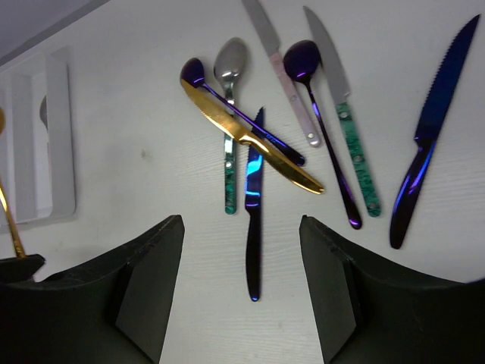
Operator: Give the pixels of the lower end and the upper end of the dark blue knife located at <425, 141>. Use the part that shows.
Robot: <390, 246> and <468, 14>
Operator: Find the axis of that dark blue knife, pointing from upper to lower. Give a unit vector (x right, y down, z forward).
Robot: x=-0.29, y=0.96, z=0.07
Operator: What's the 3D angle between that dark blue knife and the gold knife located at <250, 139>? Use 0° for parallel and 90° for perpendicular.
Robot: 69°
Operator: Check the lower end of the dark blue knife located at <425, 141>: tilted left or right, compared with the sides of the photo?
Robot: Left
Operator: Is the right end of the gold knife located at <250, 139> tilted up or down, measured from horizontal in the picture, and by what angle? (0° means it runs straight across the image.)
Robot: Down by 37°
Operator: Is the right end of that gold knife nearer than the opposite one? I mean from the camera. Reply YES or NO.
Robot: YES
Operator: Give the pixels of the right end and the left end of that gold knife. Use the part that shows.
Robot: <321, 194> and <177, 84>
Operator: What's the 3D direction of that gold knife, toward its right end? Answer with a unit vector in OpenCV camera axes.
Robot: x=0.74, y=0.61, z=-0.29
